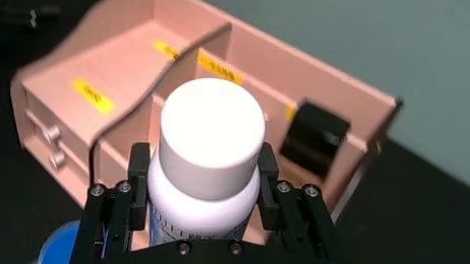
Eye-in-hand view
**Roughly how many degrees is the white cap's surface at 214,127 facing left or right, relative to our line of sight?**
6° right.

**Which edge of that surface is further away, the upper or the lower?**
The upper edge.

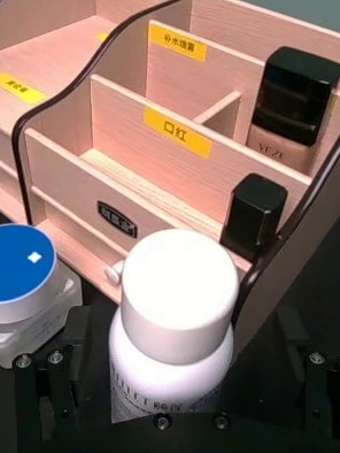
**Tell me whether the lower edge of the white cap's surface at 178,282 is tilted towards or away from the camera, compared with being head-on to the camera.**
Towards the camera.

